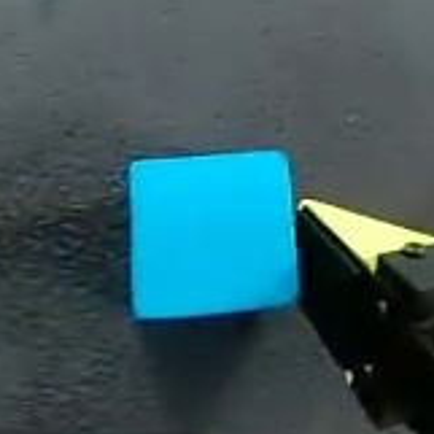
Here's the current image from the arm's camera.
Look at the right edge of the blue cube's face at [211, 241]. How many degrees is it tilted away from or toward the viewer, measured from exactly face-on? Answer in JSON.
{"direction": "away", "degrees": 6}

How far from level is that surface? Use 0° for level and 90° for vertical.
1°.

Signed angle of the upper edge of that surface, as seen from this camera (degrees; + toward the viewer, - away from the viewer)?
-7

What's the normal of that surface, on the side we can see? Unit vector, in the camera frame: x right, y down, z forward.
(0.11, -0.17, -0.98)

